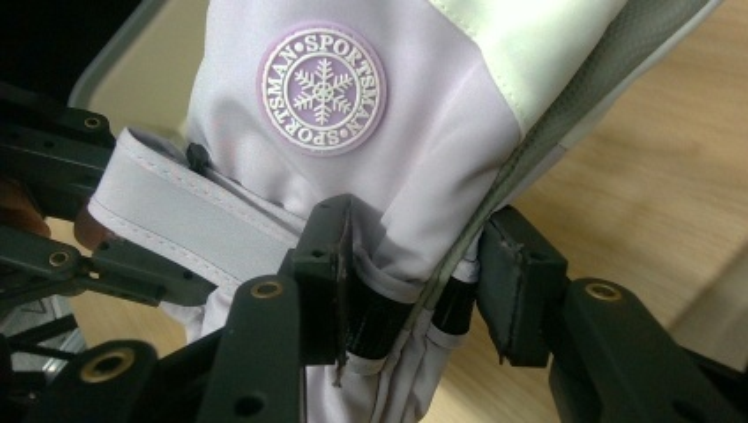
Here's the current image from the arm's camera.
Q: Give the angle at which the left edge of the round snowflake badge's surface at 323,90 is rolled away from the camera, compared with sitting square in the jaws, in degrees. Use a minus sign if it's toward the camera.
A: 7
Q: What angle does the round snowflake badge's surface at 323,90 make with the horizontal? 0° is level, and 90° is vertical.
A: 47 degrees
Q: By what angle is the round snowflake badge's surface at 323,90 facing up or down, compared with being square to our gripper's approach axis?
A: 4 degrees down
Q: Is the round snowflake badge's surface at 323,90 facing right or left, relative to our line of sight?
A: left
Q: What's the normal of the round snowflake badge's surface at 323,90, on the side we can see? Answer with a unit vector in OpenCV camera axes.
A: x=-0.11, y=0.37, z=-0.92
